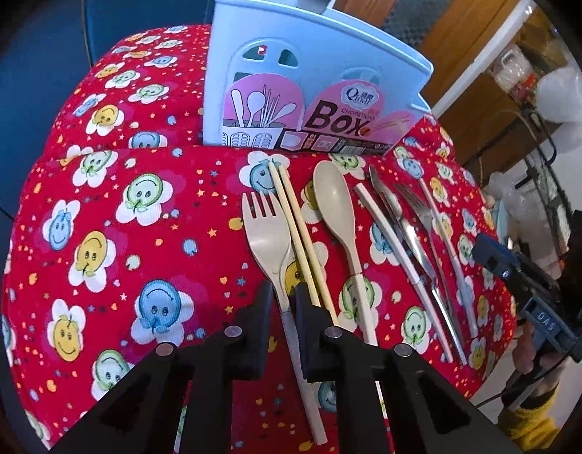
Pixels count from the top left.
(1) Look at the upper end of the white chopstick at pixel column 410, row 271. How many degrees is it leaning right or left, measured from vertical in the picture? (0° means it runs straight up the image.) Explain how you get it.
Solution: Ends: upper column 357, row 184; lower column 452, row 361
Result: left by 28°
